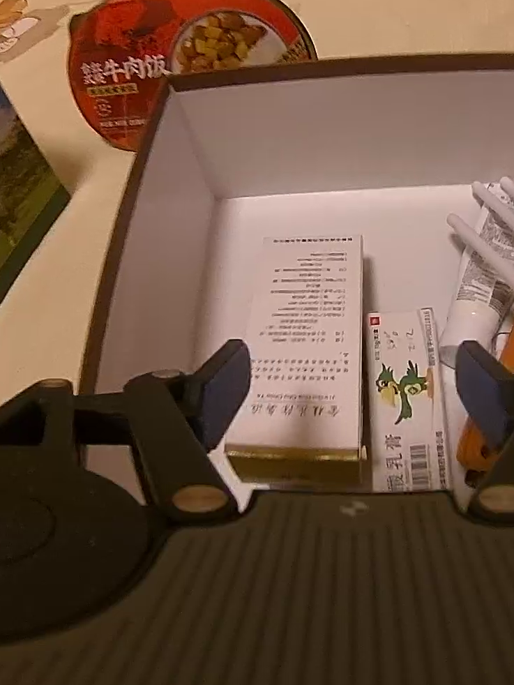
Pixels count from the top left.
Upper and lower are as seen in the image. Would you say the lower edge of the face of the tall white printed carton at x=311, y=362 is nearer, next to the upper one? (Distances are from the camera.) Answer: yes
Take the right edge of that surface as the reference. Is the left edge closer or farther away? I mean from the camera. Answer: farther away
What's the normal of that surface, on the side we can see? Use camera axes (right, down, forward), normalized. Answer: [-0.19, -0.59, -0.78]
